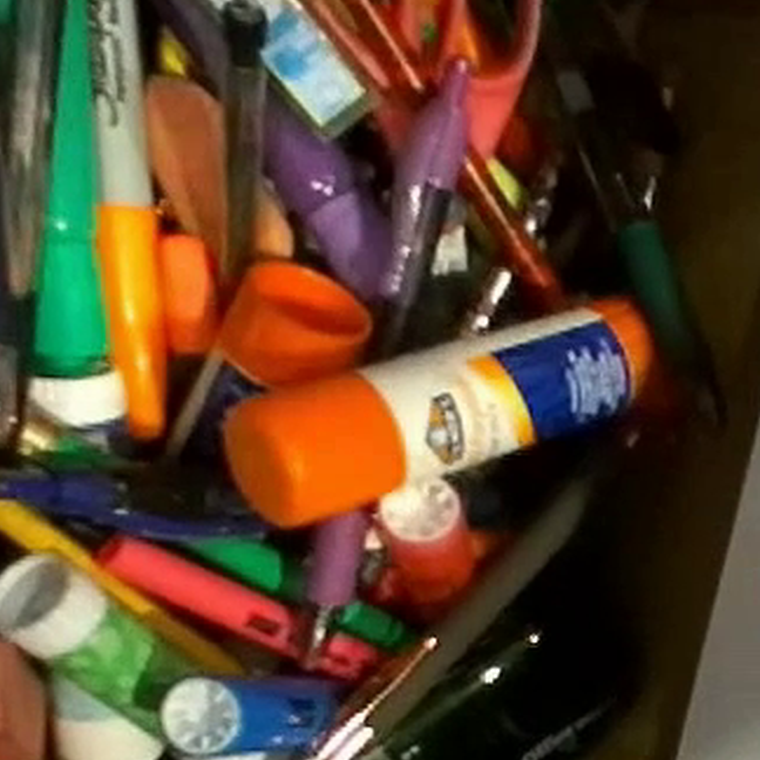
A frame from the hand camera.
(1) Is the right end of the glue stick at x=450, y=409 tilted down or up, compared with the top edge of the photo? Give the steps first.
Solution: Ends: right x=653, y=344; left x=235, y=480
Result: up
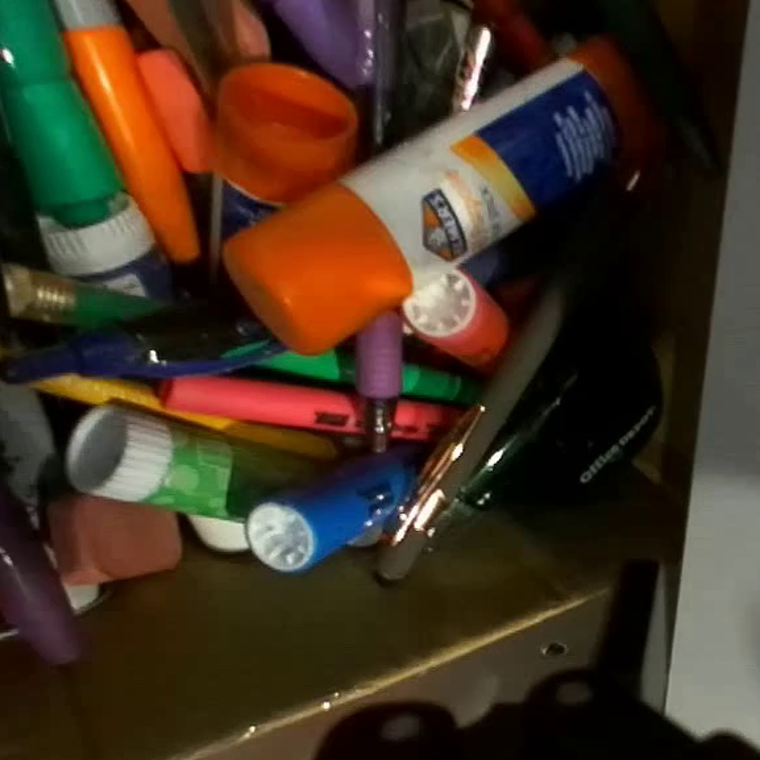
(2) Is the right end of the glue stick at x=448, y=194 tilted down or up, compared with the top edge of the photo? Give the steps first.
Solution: Ends: right x=637, y=86; left x=250, y=307
Result: up
